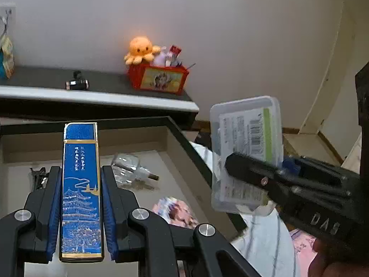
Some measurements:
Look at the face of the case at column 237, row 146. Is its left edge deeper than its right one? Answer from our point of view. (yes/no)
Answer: Yes.
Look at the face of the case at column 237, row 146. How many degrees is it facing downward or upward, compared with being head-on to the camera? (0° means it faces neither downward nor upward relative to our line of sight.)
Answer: 3 degrees down.
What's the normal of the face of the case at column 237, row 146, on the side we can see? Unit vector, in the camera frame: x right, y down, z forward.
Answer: [-0.64, 0.01, -0.77]
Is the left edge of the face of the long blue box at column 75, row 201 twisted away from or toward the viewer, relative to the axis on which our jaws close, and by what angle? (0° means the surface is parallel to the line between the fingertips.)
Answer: 1 degree toward.
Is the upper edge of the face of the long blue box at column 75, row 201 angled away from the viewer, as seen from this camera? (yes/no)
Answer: Yes.
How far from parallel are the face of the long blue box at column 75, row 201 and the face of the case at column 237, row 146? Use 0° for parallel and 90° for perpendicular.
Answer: 75 degrees.
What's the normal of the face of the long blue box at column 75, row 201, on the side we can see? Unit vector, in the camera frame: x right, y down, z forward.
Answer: [0.35, -0.68, -0.65]
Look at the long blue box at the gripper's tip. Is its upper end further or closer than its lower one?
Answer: Further.
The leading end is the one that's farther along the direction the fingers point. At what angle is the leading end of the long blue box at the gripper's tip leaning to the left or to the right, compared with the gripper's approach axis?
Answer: 2 degrees right.
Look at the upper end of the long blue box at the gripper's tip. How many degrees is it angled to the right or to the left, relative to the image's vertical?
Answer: 1 degree right.
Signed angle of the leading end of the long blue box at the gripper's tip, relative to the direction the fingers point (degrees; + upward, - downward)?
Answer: 26
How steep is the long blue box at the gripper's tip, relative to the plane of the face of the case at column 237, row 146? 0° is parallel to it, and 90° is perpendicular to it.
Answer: 16 degrees.
